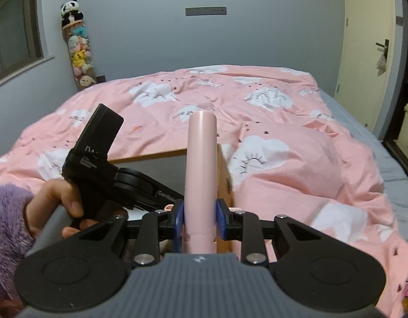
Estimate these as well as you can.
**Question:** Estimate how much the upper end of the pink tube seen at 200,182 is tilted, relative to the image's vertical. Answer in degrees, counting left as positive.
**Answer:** -1

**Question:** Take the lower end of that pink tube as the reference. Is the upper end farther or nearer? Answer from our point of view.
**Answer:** farther

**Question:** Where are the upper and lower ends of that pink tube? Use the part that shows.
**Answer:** 202,110 and 199,254

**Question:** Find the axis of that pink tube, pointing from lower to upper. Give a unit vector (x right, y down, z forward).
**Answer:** x=0.02, y=-0.90, z=0.43

